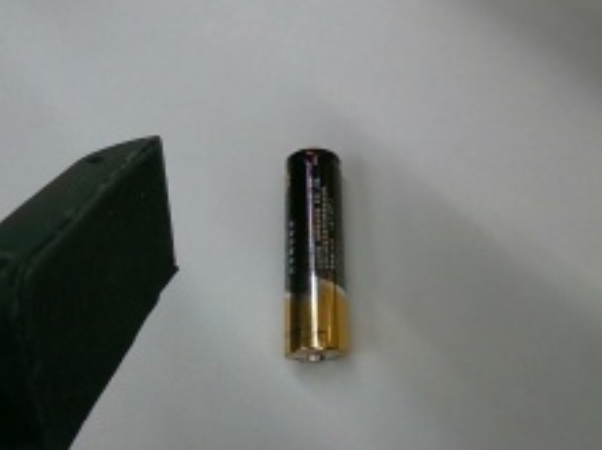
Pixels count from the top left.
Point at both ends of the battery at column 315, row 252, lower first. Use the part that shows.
column 316, row 361 and column 313, row 150
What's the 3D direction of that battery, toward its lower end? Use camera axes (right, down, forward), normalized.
[0.01, 0.95, -0.31]
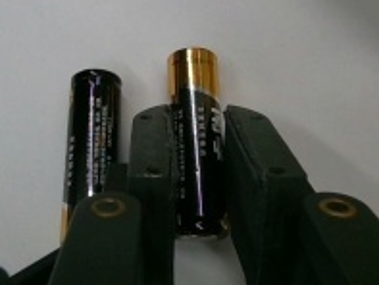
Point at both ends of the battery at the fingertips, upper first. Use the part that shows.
column 190, row 48 and column 204, row 238
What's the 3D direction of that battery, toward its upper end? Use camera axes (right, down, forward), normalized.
[-0.07, -0.97, 0.21]
